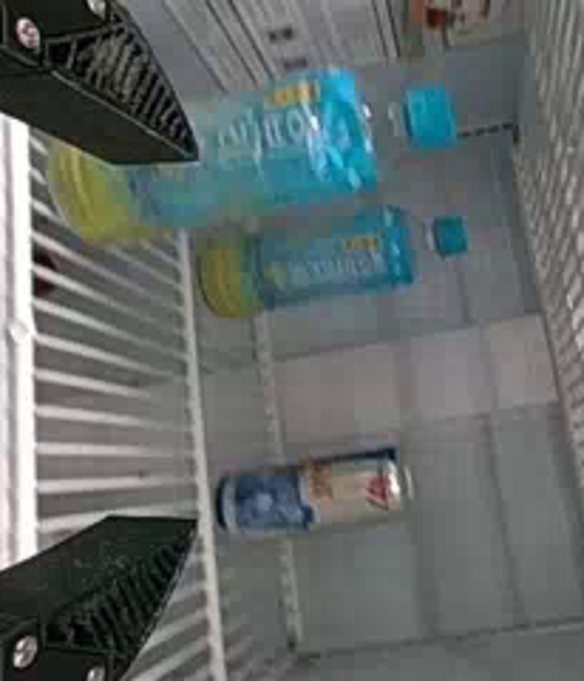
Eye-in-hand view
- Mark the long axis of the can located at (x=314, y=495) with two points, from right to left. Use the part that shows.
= (x=407, y=478) and (x=217, y=513)
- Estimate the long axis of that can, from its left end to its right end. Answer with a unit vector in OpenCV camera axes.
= [0.94, -0.20, -0.27]
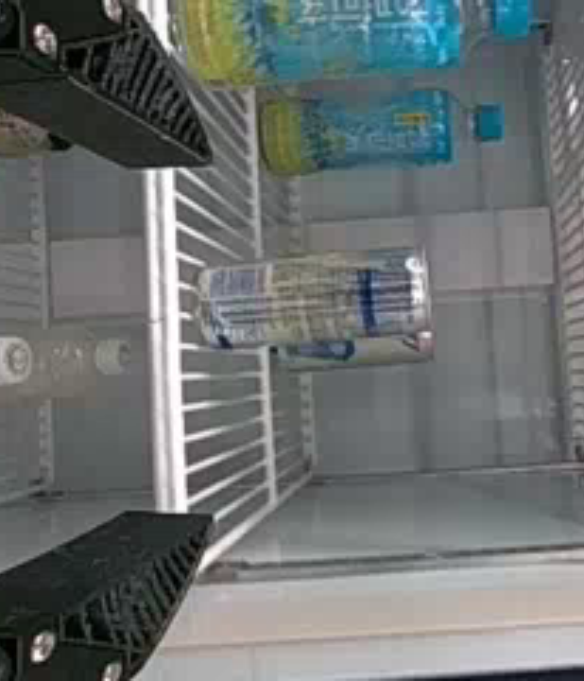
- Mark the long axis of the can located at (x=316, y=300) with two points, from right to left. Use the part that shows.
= (x=429, y=292) and (x=196, y=309)
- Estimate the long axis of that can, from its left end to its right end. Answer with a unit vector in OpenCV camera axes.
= [0.97, -0.08, -0.21]
